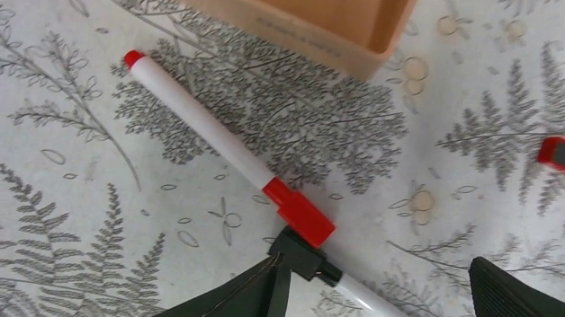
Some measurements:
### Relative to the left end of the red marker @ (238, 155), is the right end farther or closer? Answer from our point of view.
closer

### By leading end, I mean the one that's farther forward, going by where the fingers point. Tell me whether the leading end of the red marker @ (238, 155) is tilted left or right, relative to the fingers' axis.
left

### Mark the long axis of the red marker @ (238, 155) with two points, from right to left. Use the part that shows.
(327, 238) and (128, 52)

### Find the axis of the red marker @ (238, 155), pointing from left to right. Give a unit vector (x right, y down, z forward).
x=0.71, y=0.70, z=-0.08

